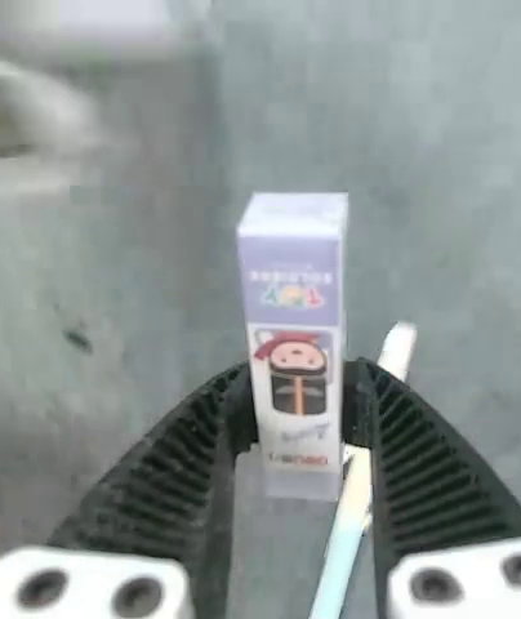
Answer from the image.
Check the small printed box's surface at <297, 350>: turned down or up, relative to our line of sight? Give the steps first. Normal (right, down, forward): (-0.17, 0.48, -0.86)
Result: Down
